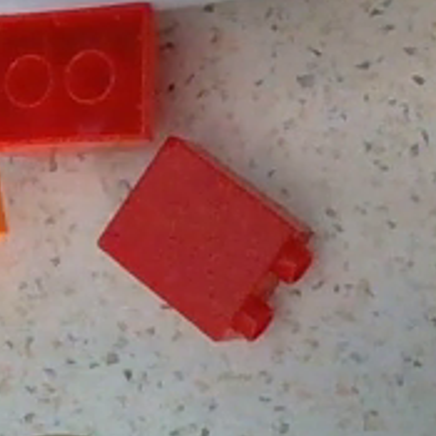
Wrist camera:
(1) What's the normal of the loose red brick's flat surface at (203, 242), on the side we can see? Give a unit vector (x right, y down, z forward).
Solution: (-0.35, -0.06, -0.93)
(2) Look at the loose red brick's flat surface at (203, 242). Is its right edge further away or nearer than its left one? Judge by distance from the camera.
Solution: Nearer.
